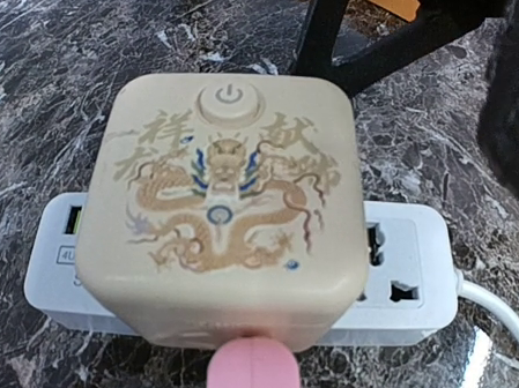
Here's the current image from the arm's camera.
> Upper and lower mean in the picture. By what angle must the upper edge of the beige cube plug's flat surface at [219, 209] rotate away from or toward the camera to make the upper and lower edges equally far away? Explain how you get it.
Normal (right, down, forward): (0.03, -0.51, -0.86)
Result: turn it toward the camera by 28°
